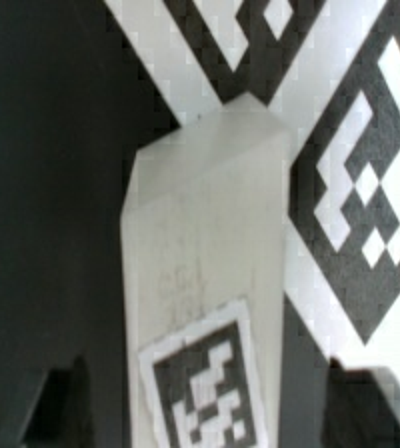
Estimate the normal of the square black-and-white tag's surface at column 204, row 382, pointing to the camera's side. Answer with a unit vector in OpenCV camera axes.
[0.09, 0.34, -0.94]
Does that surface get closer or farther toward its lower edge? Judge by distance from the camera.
farther
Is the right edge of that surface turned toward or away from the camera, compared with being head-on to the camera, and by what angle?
7° away
